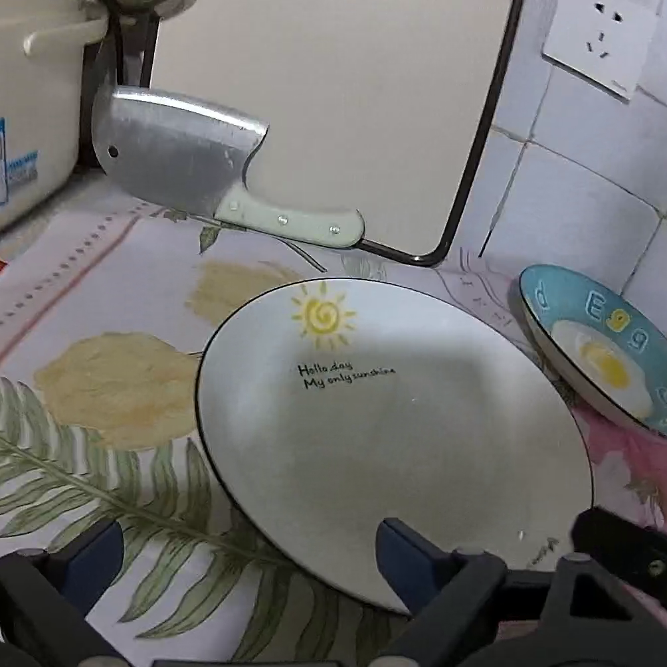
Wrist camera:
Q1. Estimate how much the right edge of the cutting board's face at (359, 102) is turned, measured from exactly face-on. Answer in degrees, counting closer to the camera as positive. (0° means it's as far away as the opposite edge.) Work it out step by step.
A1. Normal (right, down, forward): [-0.15, 0.43, -0.89]
Result: 5

